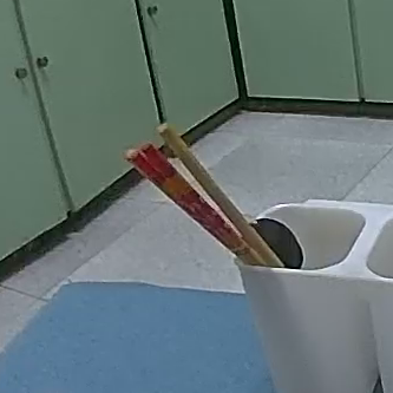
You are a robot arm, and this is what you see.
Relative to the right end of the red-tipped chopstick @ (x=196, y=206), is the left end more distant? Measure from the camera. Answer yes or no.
no

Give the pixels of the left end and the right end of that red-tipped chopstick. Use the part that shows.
(x=132, y=144) and (x=261, y=267)

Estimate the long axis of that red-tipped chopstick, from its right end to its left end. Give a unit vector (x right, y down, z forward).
[-0.64, -0.61, -0.47]

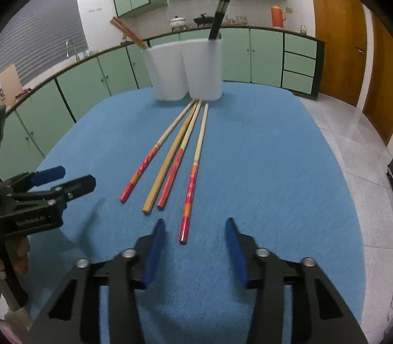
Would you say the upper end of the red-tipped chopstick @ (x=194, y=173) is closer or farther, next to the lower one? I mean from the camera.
farther

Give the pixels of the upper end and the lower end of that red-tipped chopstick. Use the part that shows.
(x=207, y=103) and (x=181, y=243)

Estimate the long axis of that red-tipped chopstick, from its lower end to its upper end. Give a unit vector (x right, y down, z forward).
[0.13, -0.74, 0.66]

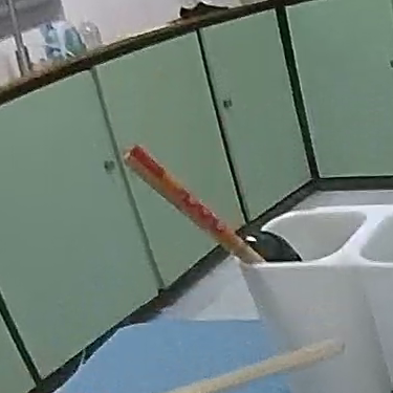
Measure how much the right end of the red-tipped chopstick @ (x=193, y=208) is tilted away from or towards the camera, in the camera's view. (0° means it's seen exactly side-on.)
18° away

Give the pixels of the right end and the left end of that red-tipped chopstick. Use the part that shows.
(x=260, y=266) and (x=127, y=150)

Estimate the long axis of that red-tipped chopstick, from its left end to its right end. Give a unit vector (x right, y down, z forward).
[0.73, 0.62, 0.30]

